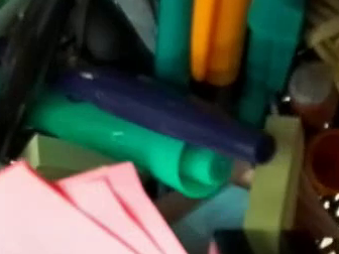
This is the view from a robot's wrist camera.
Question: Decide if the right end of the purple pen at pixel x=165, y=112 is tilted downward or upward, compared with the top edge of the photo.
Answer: down

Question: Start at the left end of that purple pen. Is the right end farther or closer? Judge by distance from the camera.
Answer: closer

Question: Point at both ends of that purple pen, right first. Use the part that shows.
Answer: x=273, y=154 and x=58, y=70

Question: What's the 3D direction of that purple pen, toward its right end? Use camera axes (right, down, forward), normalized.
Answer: (0.69, 0.29, -0.66)

